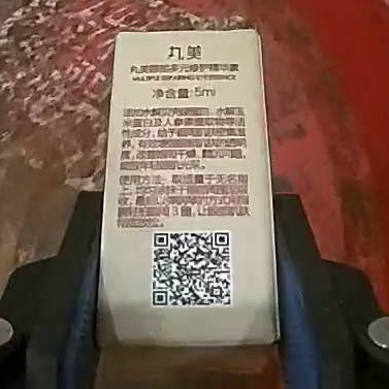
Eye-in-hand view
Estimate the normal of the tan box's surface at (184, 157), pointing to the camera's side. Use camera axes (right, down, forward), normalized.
[-0.03, -0.41, -0.91]
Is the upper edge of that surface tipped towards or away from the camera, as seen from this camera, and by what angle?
Away from the camera by 28°
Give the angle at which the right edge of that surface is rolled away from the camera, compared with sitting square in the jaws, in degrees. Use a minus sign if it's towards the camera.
-2
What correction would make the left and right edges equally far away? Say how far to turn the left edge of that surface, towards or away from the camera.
Turn it towards the camera by 3°
